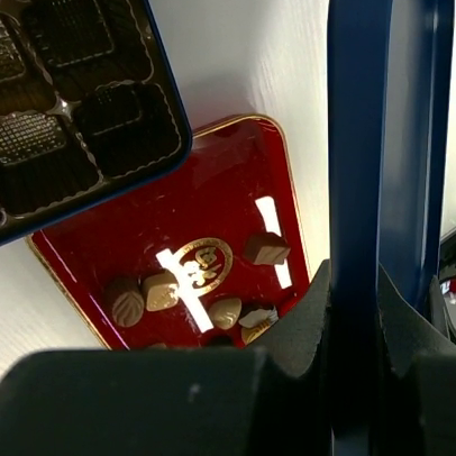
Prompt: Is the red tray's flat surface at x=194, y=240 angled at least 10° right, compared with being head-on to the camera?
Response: yes

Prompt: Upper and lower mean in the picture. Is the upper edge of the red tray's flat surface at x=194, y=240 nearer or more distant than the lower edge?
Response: nearer

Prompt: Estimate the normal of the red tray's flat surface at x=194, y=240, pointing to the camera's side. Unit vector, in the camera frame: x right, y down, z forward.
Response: [0.43, 0.49, -0.75]

